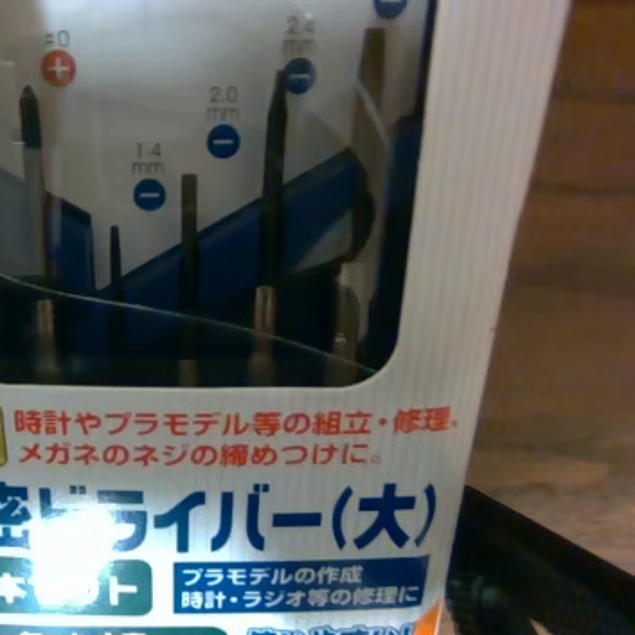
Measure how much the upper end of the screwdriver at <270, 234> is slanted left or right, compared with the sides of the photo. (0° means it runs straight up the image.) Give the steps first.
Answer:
Ends: upper <279, 71>; lower <261, 386>
Result: 3 deg right
